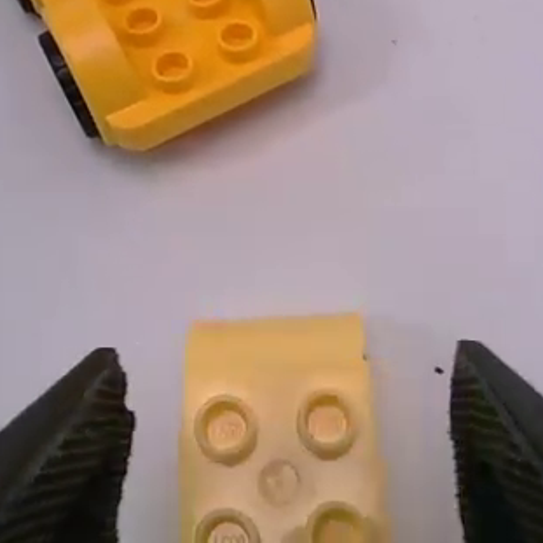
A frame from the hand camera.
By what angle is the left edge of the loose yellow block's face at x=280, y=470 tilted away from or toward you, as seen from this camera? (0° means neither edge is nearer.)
1° away.
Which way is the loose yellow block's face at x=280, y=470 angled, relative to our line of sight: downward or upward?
Up.
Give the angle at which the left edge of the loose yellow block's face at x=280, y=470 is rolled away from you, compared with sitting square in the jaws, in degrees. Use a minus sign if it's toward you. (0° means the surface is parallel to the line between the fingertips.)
0
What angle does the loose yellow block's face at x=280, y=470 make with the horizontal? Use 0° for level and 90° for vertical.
3°.
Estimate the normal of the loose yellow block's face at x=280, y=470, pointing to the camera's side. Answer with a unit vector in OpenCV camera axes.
(-0.03, -0.42, -0.91)
